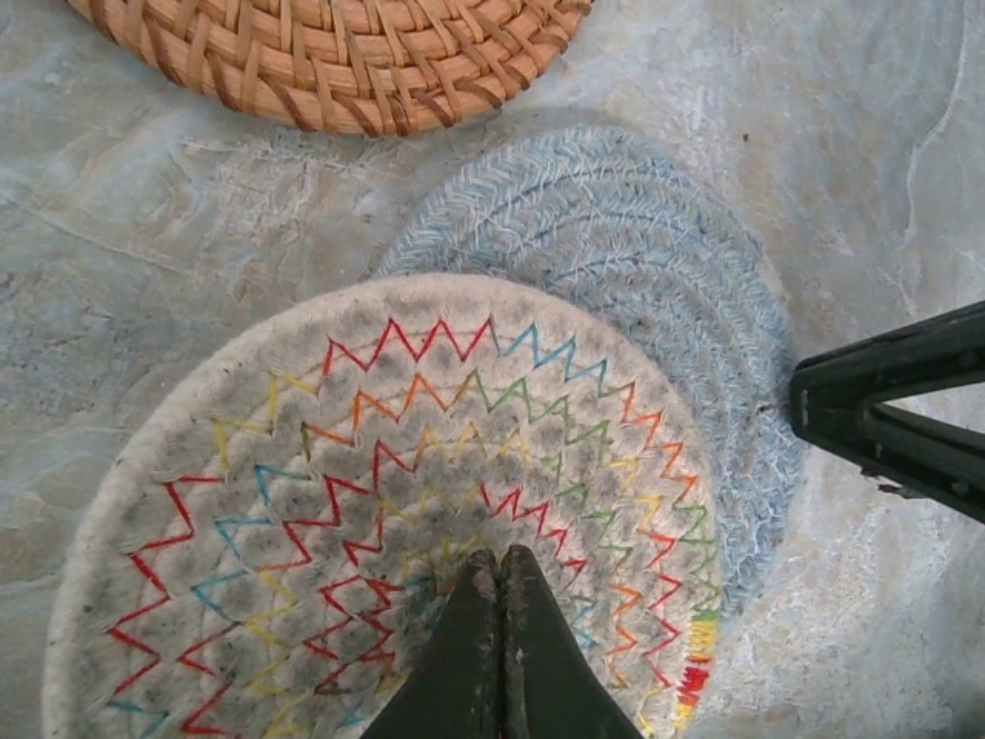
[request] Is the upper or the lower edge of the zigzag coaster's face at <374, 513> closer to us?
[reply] upper
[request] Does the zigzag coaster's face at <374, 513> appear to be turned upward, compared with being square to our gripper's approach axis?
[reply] yes
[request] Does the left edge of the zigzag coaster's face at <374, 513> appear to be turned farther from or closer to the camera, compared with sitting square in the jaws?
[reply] closer
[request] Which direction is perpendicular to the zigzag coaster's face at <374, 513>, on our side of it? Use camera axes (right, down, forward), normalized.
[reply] x=0.30, y=0.11, z=-0.95
